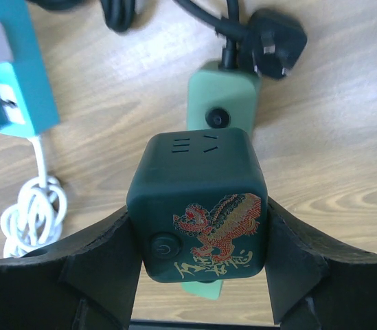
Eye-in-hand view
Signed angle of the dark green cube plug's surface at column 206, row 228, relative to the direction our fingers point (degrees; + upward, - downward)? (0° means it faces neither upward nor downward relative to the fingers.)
21
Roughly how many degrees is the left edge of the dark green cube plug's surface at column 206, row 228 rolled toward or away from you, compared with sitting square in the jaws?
1 deg toward
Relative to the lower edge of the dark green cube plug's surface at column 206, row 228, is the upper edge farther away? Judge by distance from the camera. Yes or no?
no
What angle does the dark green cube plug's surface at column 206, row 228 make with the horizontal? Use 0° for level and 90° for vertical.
16 deg
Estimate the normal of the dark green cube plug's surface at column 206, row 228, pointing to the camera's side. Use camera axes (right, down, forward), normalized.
[-0.07, 0.47, -0.88]
